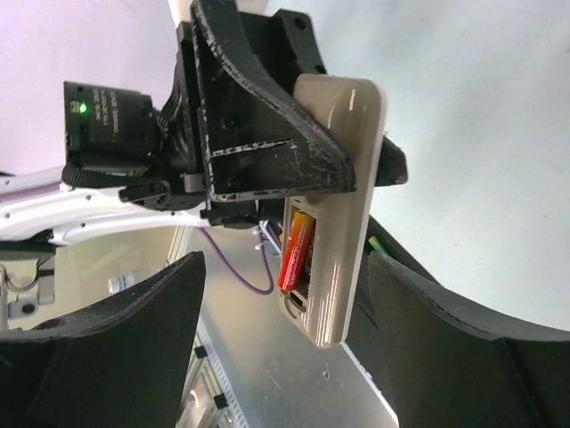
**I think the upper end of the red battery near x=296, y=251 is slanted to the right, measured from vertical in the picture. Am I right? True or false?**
True

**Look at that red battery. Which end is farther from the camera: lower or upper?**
Lower

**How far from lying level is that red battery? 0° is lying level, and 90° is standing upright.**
1°

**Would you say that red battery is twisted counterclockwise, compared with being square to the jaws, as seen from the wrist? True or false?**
False

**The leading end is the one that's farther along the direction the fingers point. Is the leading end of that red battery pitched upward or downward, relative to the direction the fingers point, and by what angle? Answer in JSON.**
{"direction": "up", "degrees": 59}

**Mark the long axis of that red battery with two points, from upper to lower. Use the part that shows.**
x=306, y=213 and x=285, y=290

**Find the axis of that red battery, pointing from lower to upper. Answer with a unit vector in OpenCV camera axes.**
x=0.24, y=-0.92, z=-0.33

